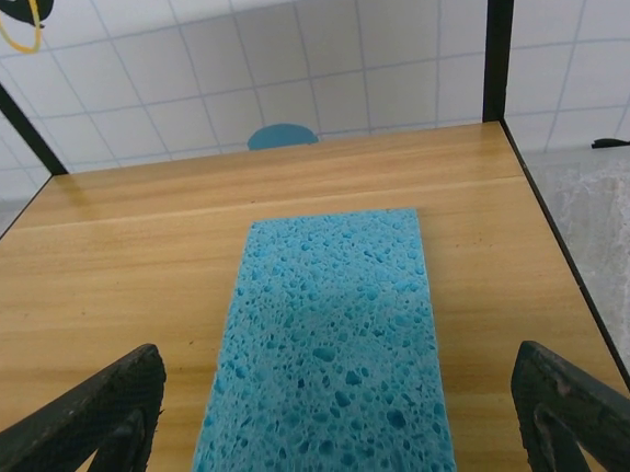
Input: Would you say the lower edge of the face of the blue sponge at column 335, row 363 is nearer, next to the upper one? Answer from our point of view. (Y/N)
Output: Y
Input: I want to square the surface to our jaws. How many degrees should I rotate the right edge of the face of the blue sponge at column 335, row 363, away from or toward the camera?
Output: turn it away from the camera by 8°
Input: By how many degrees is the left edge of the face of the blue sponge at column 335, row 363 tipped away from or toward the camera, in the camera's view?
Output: away from the camera by 10°
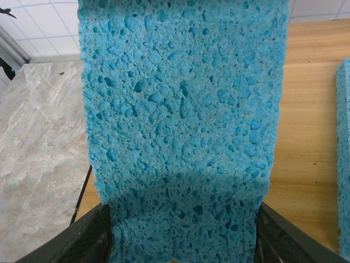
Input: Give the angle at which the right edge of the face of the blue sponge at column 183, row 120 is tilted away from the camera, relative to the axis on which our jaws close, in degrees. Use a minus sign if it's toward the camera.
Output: -2
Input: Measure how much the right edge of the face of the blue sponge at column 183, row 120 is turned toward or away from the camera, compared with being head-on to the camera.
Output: toward the camera by 1°
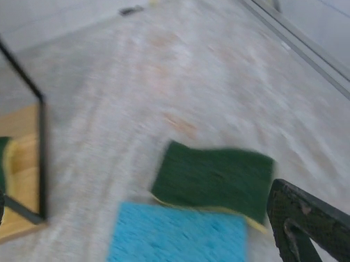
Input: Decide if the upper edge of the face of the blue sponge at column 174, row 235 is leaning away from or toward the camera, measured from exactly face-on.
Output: away from the camera
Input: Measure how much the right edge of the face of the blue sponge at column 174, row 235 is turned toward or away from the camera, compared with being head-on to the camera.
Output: toward the camera by 8°
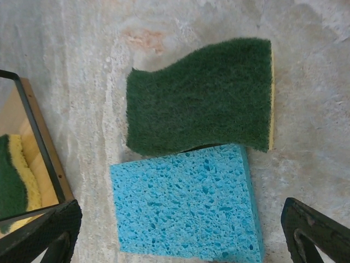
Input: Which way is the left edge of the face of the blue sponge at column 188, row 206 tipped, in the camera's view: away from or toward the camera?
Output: away from the camera
